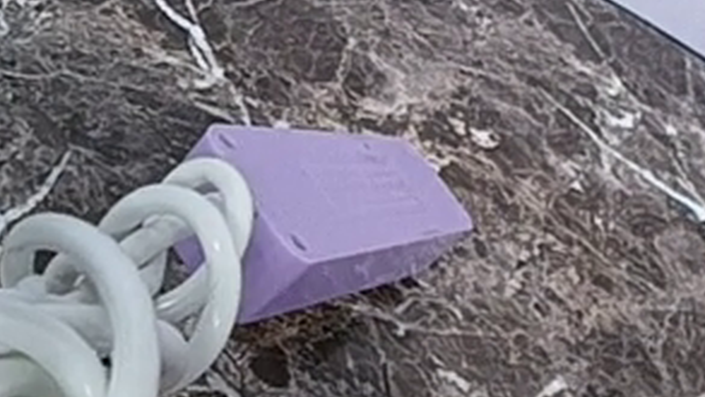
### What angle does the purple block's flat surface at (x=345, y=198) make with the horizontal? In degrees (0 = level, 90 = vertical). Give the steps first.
Normal (right, down, forward): x=0.67, y=-0.62, z=-0.40
Up: x=0.34, y=-0.53, z=-0.78
Result: 30 degrees

